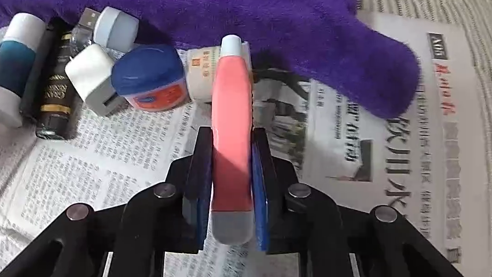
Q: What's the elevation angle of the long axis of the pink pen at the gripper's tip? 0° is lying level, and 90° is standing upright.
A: 11°
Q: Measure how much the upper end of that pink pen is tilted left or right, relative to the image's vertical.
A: left by 1°
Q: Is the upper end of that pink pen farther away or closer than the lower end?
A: farther away
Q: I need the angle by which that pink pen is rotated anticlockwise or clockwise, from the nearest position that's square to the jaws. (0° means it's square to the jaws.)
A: anticlockwise by 1°
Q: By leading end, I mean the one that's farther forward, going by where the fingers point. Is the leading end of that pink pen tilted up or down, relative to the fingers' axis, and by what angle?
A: up by 52°
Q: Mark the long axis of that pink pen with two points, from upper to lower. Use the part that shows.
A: (232, 35) and (234, 245)
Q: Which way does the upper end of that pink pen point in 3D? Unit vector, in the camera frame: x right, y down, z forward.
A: (-0.02, -0.99, 0.14)
